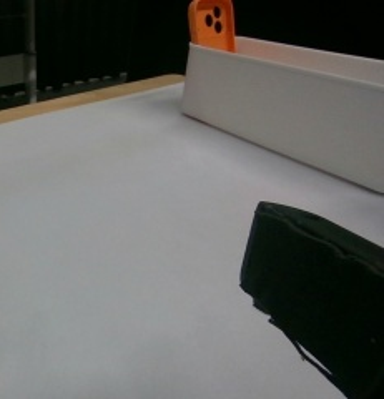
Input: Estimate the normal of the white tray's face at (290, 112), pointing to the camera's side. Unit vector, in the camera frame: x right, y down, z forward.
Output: (-0.63, 0.34, -0.69)
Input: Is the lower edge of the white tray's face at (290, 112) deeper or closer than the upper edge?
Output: Deeper.
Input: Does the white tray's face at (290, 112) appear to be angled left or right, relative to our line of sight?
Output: Left.
